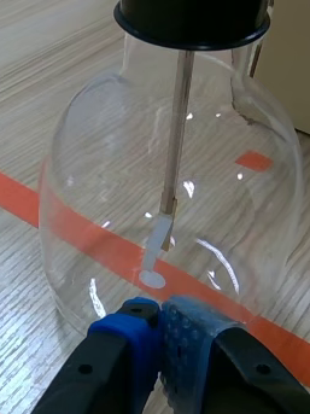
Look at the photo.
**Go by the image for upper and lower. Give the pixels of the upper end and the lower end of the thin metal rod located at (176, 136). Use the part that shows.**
(187, 50) and (166, 214)

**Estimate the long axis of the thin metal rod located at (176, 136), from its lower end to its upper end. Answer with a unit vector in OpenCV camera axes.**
[0.10, -0.91, -0.41]

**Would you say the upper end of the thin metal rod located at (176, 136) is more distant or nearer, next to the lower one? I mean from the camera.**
nearer

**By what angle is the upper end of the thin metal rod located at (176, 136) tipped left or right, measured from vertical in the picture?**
7° right

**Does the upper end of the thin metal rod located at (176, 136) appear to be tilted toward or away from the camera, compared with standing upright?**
away

